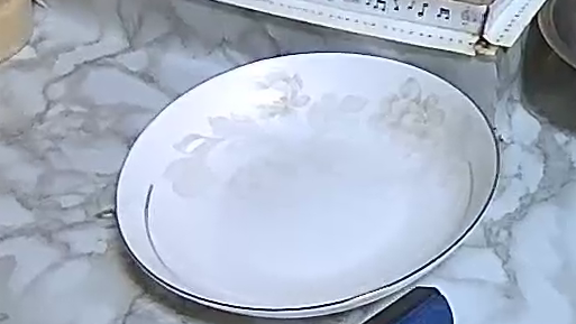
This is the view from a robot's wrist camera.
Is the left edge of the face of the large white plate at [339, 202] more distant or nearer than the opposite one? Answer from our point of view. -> more distant
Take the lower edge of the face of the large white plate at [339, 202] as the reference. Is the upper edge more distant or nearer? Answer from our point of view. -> more distant
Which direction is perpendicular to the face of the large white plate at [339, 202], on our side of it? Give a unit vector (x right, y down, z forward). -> [-0.14, -0.77, -0.62]
